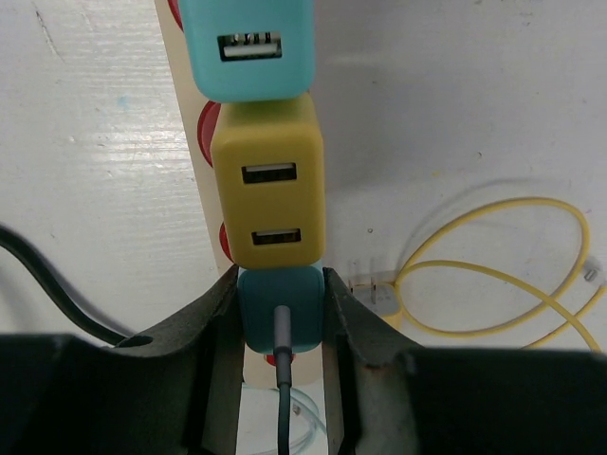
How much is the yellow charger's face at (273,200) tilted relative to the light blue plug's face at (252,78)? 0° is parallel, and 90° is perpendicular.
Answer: 2°
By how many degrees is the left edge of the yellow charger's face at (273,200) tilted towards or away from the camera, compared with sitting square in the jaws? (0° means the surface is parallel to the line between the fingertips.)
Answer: 4° towards
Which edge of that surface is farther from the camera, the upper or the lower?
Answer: lower
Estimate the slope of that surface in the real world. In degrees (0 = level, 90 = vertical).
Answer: 4°
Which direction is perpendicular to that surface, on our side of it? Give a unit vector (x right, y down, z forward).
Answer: [0.06, 0.62, -0.78]
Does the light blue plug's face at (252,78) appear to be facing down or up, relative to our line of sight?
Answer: down
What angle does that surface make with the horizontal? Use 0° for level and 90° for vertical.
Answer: 4°
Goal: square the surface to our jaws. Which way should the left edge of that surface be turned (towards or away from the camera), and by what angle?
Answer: turn it 2° away from the camera
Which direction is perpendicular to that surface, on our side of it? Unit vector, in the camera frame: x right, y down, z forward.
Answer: [0.03, 0.60, -0.80]
